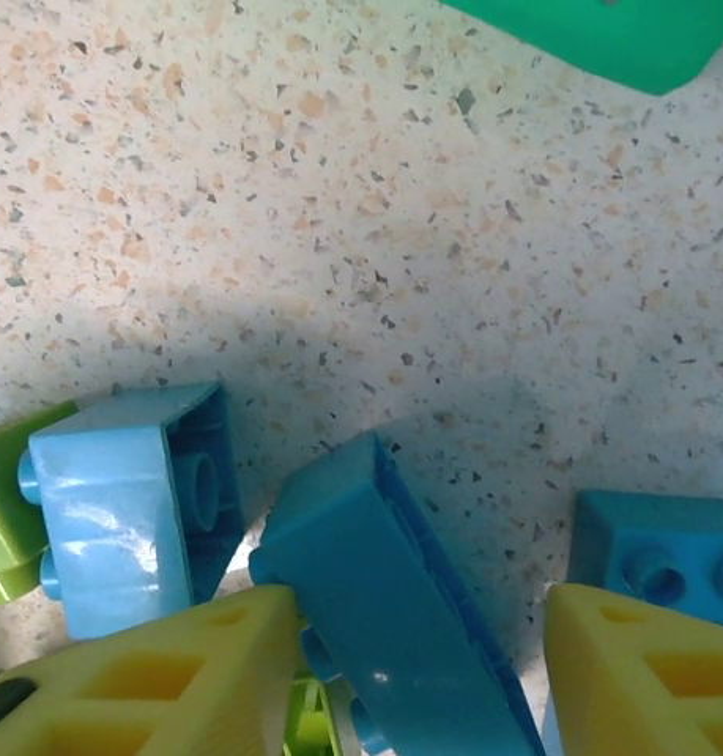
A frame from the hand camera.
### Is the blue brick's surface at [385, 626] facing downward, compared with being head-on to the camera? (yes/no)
yes

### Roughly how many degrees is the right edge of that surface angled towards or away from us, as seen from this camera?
2 deg towards

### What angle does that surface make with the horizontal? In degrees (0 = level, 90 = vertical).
4 deg

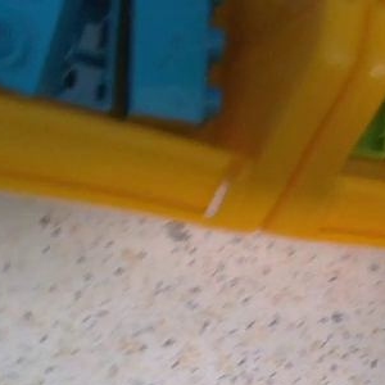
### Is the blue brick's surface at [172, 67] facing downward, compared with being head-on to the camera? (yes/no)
no

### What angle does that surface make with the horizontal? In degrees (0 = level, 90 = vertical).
3 deg

